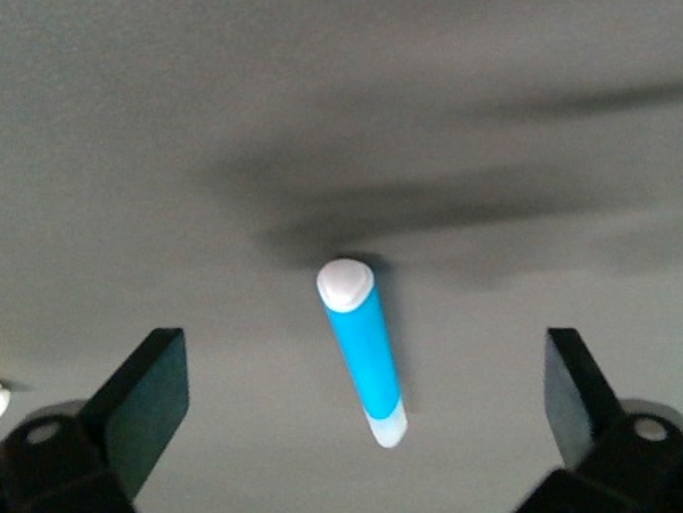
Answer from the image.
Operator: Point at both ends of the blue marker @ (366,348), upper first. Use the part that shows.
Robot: (339,258) and (395,445)
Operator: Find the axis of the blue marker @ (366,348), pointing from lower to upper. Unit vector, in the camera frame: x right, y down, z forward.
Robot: [-0.17, -0.54, -0.82]
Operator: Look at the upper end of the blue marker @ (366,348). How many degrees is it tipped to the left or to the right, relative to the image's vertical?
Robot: Left by 17 degrees
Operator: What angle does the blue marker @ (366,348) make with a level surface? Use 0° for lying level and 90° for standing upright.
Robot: 2 degrees
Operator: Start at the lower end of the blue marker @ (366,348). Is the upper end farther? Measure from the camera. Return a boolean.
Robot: False
